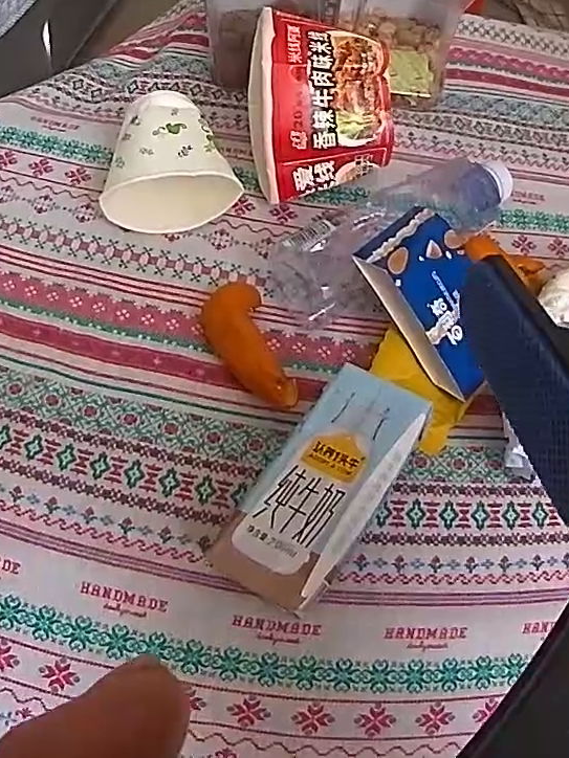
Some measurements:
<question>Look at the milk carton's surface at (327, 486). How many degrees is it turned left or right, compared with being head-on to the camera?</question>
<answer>4 degrees left</answer>
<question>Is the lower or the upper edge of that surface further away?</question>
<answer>upper</answer>
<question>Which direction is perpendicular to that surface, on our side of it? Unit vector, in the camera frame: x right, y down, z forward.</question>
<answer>[-0.13, -0.44, -0.89]</answer>
